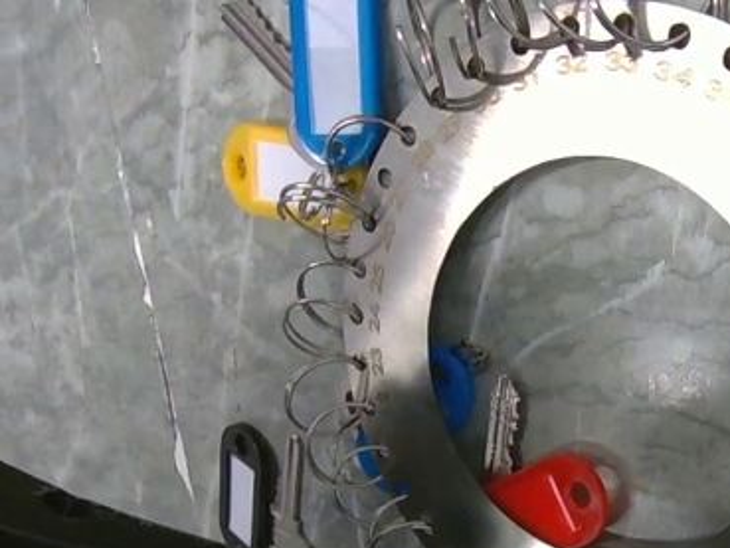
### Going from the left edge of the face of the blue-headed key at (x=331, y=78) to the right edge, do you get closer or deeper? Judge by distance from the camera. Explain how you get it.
Normal (right, down, forward): [-0.65, 0.08, -0.76]
Result: closer

